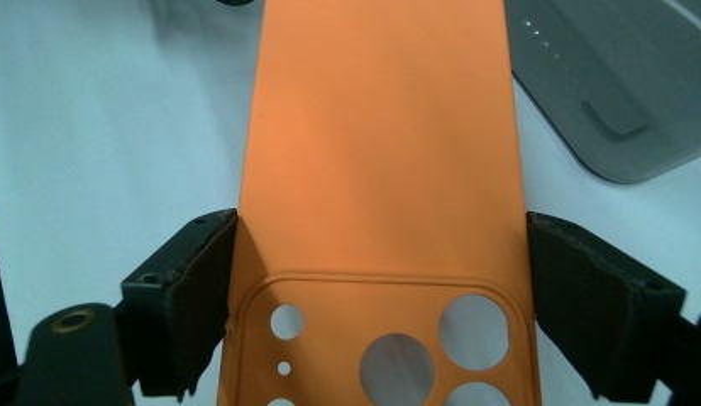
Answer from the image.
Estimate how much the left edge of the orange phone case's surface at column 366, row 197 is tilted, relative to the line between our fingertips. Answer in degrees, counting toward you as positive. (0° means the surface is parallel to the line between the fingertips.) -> -1
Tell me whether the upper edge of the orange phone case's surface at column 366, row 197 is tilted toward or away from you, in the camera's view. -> away
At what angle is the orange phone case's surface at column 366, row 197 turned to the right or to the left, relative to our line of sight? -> 3 degrees right
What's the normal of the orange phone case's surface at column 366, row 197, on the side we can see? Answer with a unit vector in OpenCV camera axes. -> [0.01, -0.27, -0.96]
